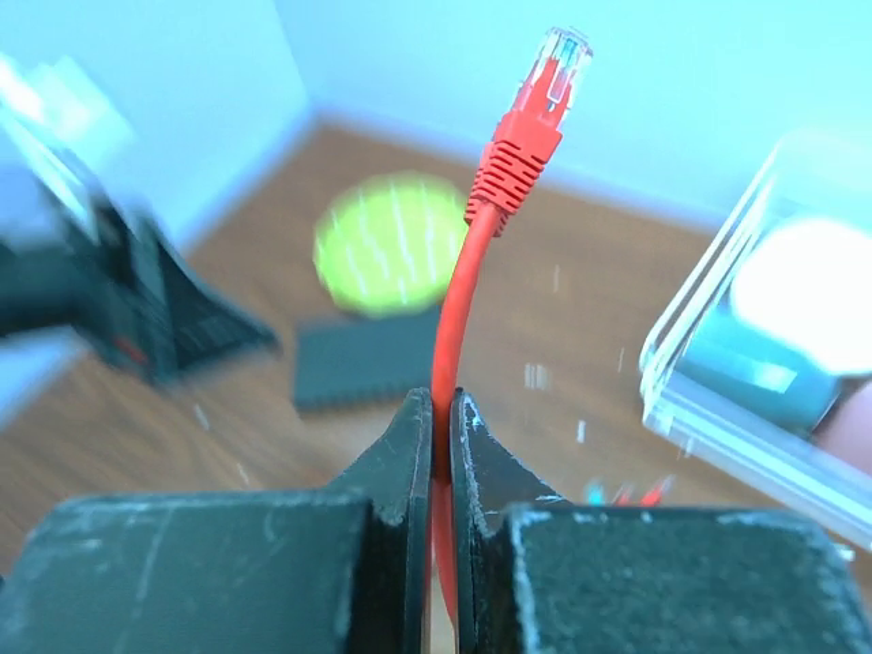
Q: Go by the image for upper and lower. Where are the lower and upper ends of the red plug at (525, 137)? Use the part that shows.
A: (478, 228) and (579, 35)
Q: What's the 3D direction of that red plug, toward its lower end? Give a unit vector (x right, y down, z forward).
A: [-0.46, 0.87, 0.17]
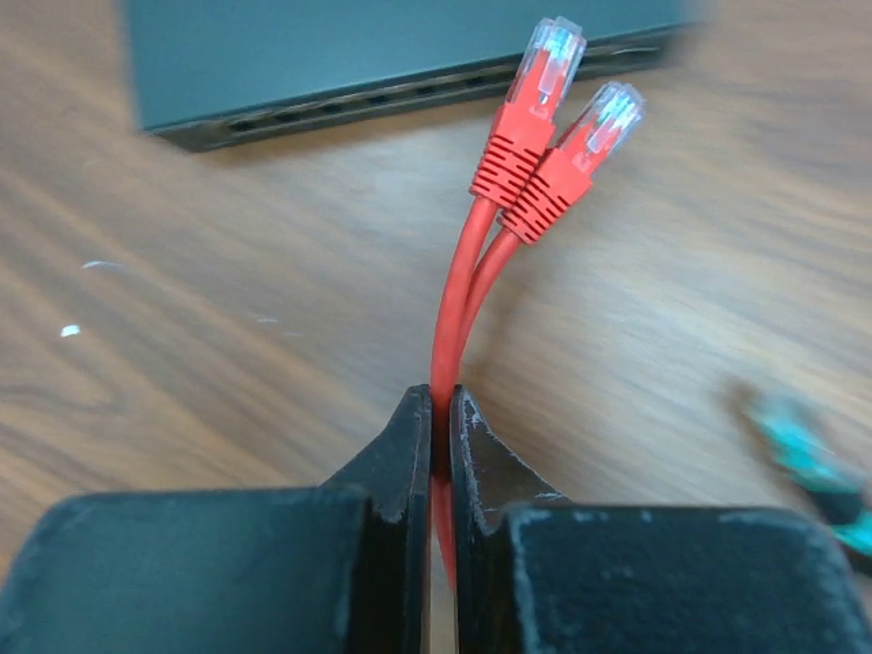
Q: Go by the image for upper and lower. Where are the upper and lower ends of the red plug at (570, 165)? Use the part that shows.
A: (631, 87) and (516, 236)
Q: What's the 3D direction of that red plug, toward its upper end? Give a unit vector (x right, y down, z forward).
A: [0.59, -0.77, -0.23]
